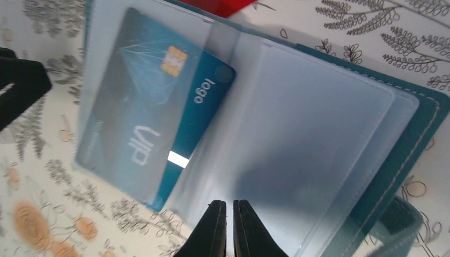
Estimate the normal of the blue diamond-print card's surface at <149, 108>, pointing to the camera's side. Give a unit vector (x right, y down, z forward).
(-0.22, 0.26, -0.94)
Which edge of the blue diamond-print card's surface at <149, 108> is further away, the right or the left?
the left edge
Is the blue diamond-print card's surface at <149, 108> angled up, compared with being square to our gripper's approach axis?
yes
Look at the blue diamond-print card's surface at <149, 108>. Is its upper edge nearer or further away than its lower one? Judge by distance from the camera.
nearer
